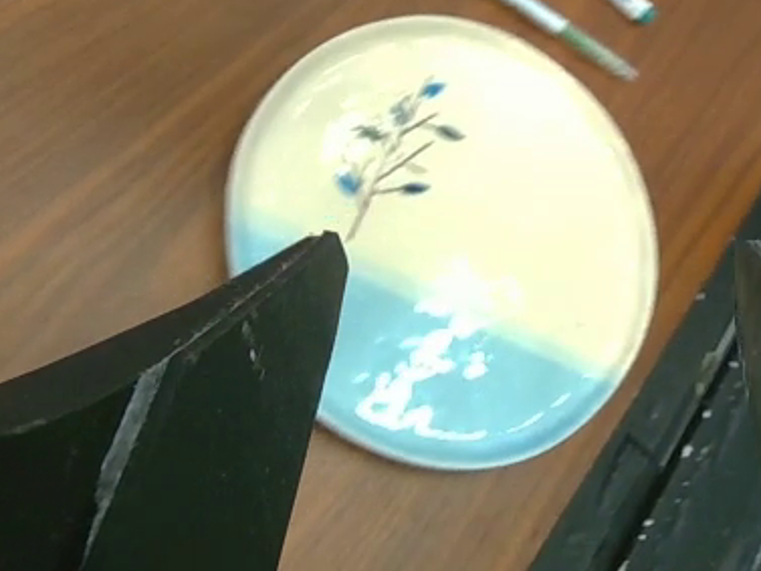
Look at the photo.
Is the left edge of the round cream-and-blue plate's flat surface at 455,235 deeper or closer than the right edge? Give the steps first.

Normal (right, down, forward): x=0.31, y=-0.19, z=-0.93
Result: Closer.

